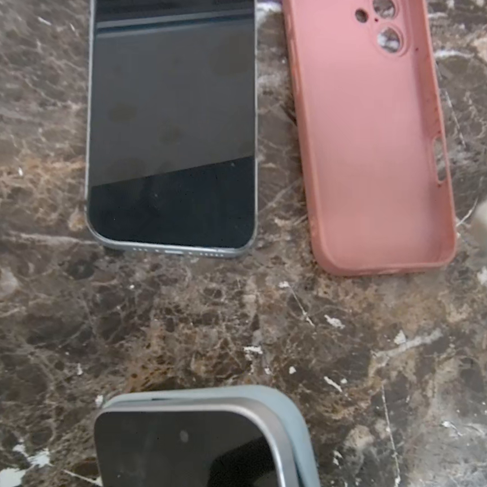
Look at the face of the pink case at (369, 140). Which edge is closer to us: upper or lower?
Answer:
lower
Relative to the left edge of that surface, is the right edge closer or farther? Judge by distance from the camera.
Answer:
farther
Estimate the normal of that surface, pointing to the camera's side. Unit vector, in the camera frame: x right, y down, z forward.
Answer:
x=0.27, y=-0.33, z=-0.90
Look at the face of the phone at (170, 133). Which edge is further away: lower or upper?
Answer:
upper
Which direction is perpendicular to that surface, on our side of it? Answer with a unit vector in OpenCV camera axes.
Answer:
x=0.26, y=-0.33, z=-0.91
